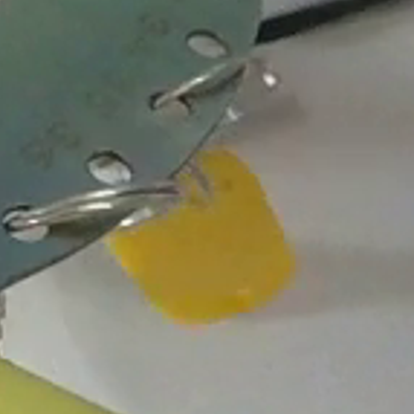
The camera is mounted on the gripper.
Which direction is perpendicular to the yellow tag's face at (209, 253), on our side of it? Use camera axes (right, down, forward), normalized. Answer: (0.27, 0.07, -0.96)
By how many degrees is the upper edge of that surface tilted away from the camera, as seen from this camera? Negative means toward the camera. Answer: -6
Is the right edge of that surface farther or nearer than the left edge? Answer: Farther.
